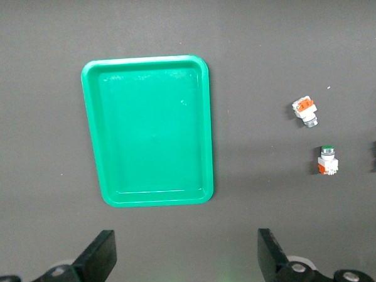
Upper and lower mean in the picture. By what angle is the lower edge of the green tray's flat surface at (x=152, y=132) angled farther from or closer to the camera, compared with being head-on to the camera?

Farther by 11°

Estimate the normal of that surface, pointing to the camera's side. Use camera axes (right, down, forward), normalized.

(-0.05, 0.23, -0.97)

